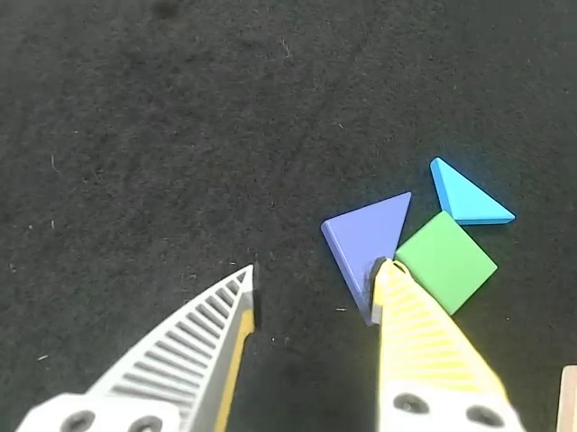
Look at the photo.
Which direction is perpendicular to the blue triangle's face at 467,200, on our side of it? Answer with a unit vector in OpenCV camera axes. (0.17, -0.36, -0.92)
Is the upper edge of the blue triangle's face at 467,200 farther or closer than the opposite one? farther
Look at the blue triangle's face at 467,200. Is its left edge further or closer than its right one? closer
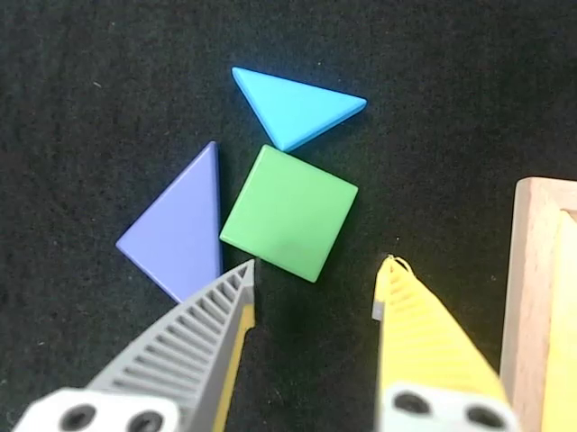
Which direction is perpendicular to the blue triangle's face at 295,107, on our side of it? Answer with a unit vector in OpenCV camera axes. (0.00, -0.06, -1.00)
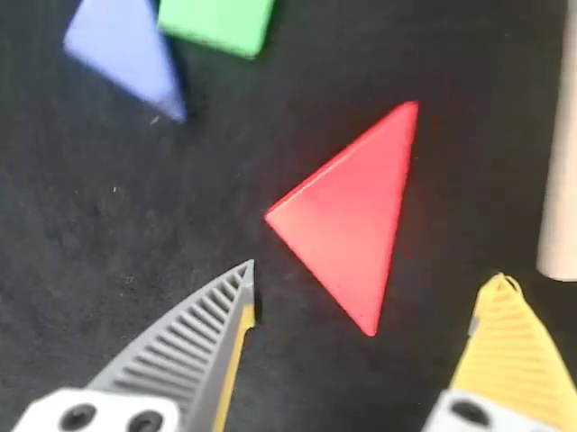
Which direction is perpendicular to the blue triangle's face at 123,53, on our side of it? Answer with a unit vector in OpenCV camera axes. (0.01, 0.31, -0.95)
